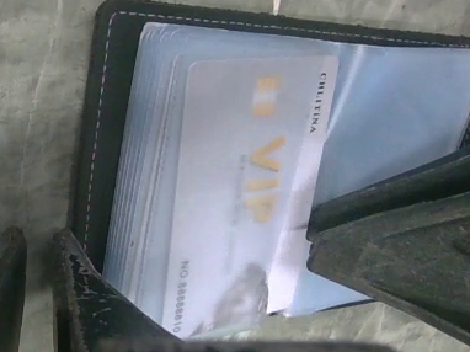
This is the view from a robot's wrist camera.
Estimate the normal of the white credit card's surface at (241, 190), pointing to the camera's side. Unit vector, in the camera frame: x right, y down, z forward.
[0.66, 0.29, -0.70]
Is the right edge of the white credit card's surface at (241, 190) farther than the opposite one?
Yes
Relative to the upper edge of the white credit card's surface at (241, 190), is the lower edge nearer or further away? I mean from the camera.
Further away
